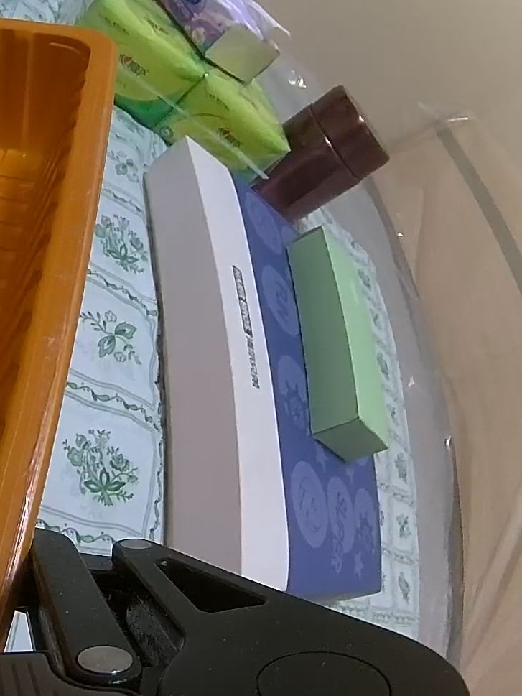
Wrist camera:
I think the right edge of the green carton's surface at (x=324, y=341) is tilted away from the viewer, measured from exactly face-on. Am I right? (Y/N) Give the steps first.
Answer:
Normal (right, down, forward): (-0.51, -0.42, -0.75)
Result: N
